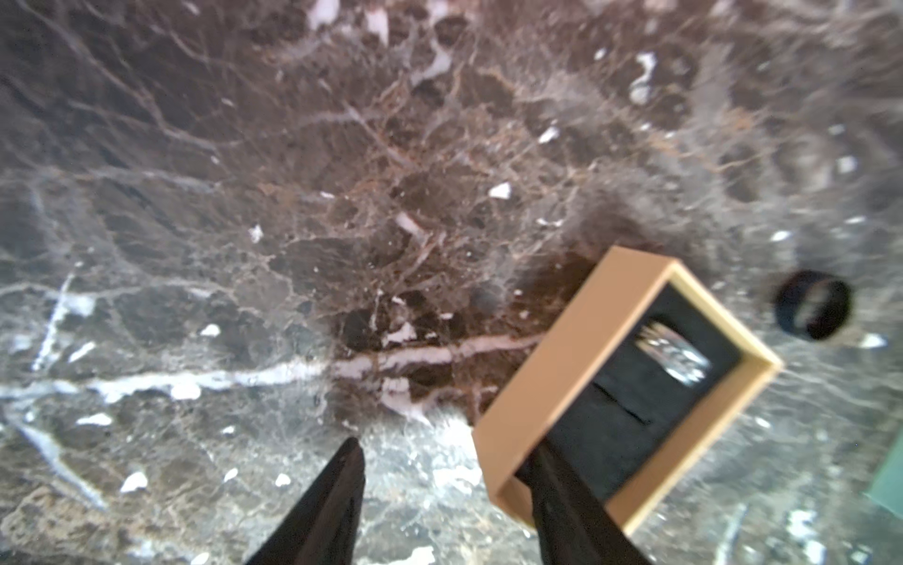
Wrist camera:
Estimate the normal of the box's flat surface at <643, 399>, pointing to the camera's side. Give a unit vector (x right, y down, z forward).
x=0.02, y=0.26, z=-0.96
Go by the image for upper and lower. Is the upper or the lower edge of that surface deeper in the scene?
lower
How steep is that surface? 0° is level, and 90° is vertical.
7 degrees
